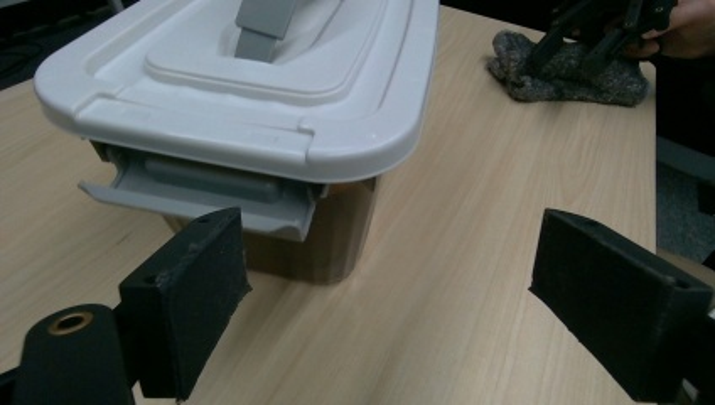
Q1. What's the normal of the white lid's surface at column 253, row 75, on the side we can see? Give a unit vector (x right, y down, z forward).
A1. (0.04, -0.67, -0.74)

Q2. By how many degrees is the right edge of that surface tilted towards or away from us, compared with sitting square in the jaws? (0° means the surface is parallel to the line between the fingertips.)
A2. 2° away from us

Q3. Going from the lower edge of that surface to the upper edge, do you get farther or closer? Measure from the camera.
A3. farther

